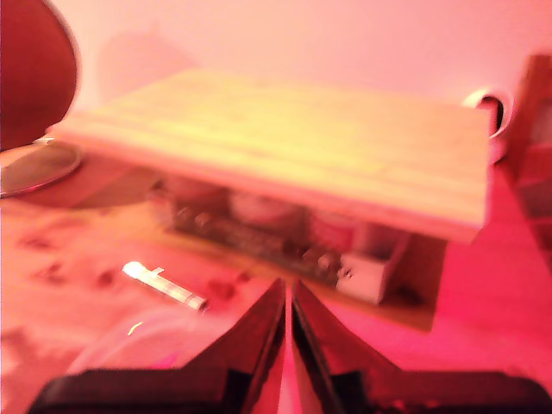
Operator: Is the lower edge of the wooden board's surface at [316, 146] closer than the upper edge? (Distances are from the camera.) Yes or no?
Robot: yes
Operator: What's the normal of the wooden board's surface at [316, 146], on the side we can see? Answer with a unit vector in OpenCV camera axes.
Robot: [-0.01, -0.83, -0.56]
